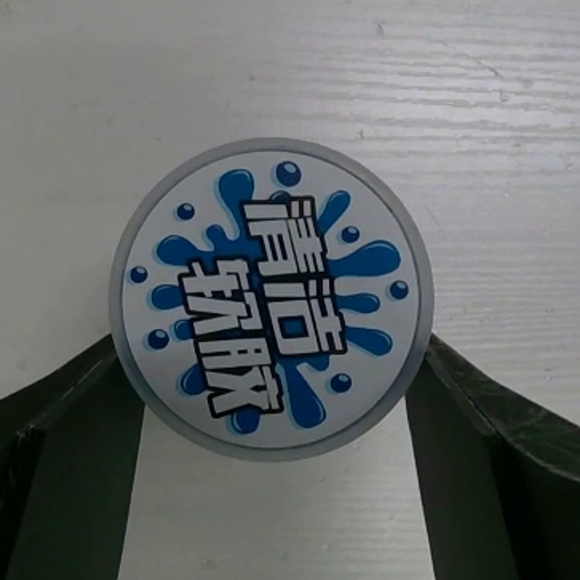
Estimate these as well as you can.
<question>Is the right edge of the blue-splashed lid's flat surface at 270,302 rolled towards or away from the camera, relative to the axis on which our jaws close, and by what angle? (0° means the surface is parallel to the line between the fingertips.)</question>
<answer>Away by 3°</answer>
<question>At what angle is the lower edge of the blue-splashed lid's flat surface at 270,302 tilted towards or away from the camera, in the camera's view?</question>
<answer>Away by 2°</answer>
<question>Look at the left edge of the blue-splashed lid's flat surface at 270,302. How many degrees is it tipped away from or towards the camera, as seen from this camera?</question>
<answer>0°</answer>
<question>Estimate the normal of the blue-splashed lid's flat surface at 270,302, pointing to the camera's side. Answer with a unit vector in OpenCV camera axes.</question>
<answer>(0.03, 0.02, -1.00)</answer>
